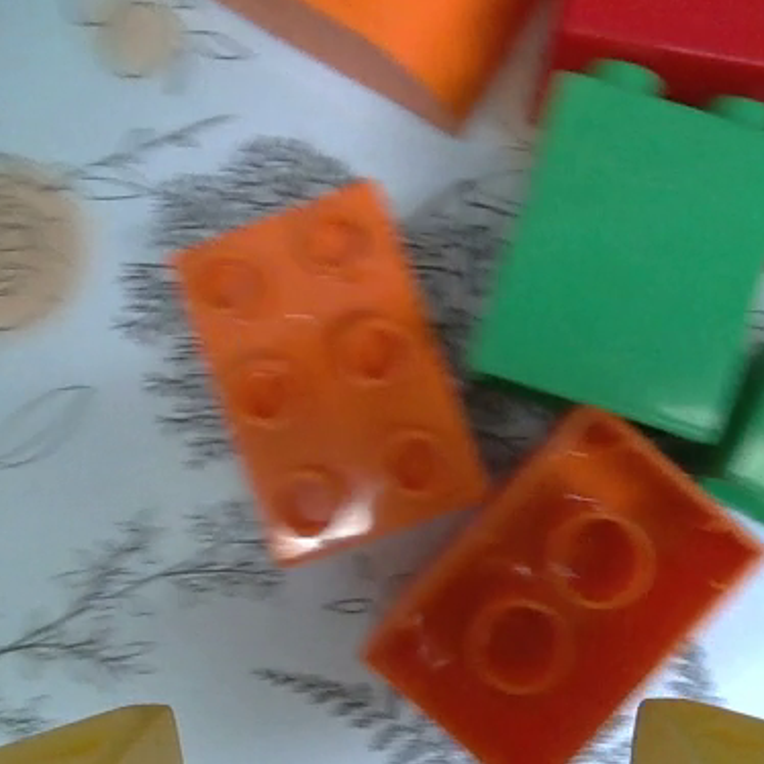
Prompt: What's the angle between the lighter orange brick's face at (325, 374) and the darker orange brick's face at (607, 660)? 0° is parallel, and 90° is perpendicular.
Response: 2 deg.

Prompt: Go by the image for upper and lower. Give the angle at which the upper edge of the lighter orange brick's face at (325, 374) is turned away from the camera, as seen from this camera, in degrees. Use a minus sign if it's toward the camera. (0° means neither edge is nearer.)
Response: 5

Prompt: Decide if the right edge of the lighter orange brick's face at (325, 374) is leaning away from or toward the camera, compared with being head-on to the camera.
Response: Toward.

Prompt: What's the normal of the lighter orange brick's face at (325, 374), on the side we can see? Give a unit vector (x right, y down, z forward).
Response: x=-0.08, y=-0.08, z=-0.99

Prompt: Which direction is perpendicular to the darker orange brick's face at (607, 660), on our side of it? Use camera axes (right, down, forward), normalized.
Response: x=-0.09, y=-0.05, z=-0.99

